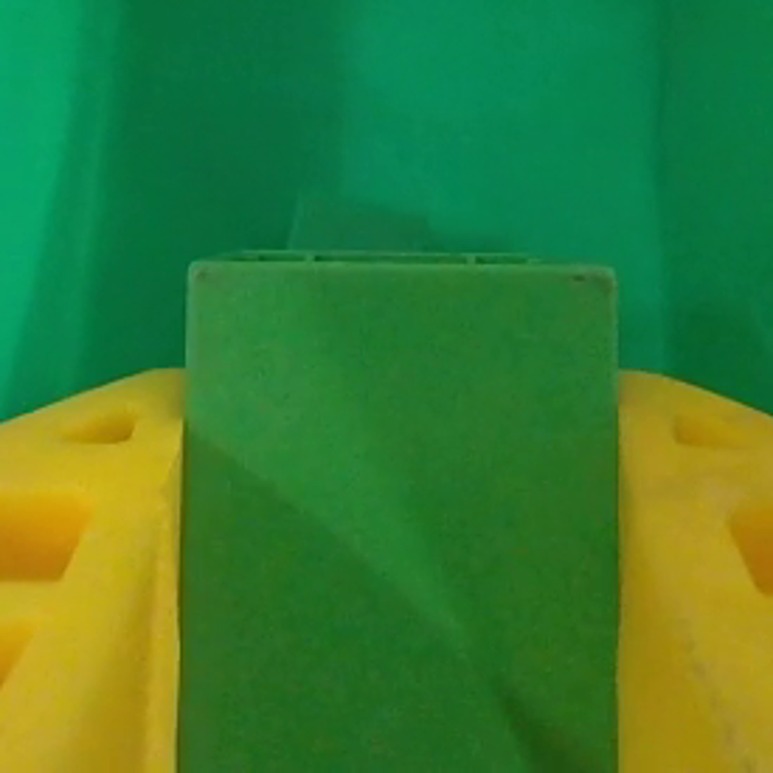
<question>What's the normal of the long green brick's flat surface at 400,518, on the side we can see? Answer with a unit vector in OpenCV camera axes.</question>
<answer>(0.01, 0.13, -0.99)</answer>
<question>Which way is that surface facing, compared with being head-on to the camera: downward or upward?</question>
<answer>Down.</answer>
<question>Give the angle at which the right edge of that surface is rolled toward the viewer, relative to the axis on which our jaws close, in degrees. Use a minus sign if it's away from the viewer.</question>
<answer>-2</answer>
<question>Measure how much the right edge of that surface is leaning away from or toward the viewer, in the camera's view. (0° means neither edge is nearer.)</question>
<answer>Away by 1 deg.</answer>
